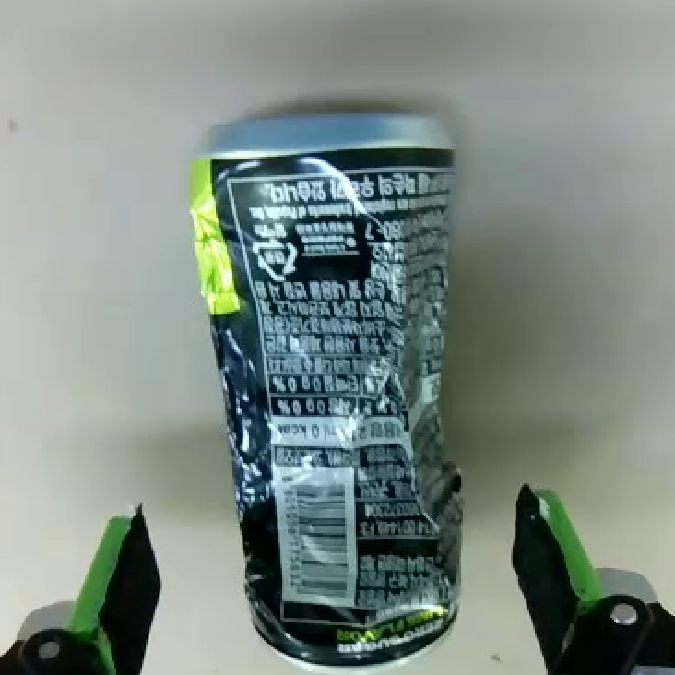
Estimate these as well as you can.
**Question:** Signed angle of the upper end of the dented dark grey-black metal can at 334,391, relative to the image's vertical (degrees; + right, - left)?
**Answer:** -2

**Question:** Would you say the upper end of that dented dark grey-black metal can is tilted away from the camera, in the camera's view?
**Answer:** No

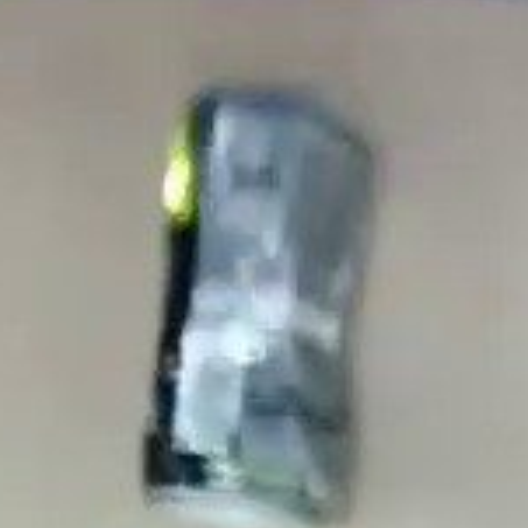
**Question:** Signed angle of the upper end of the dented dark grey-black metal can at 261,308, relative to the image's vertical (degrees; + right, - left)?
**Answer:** 4

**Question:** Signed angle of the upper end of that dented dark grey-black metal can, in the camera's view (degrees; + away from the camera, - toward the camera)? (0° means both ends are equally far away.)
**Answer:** 12

